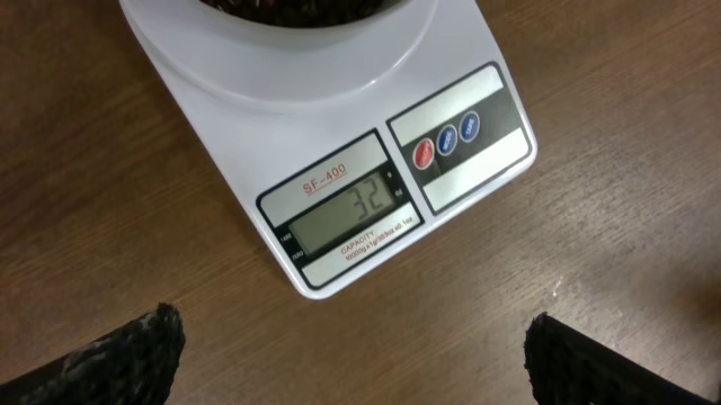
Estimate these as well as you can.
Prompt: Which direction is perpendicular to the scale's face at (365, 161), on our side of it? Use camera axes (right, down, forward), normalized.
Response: x=0.22, y=0.11, z=-0.97

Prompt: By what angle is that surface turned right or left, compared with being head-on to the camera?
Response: Right by 14°

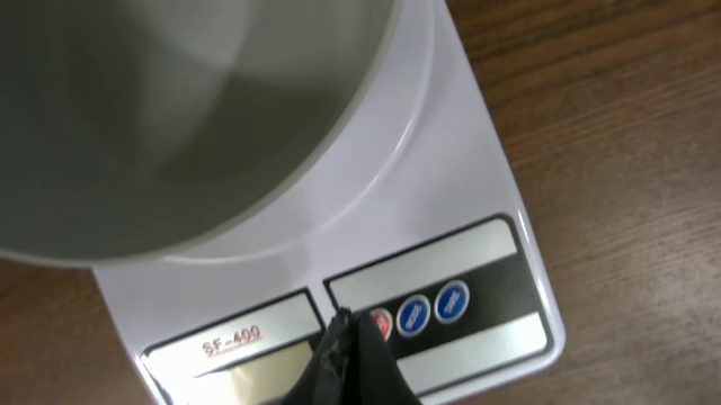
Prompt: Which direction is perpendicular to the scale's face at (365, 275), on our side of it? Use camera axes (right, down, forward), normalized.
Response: x=-0.03, y=0.13, z=-0.99

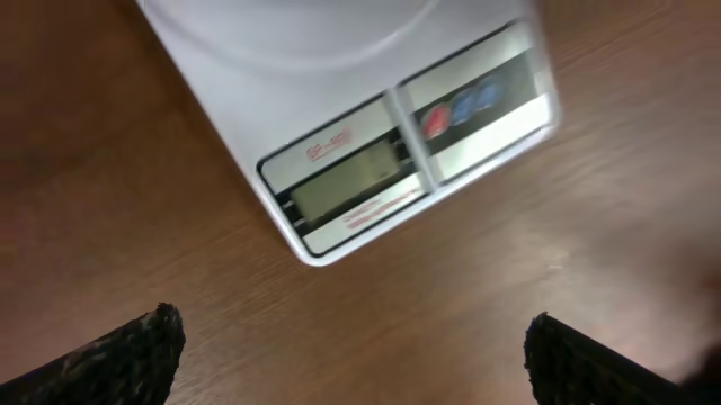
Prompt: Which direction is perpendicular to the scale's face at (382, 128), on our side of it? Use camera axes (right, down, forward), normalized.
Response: x=0.22, y=0.26, z=-0.94

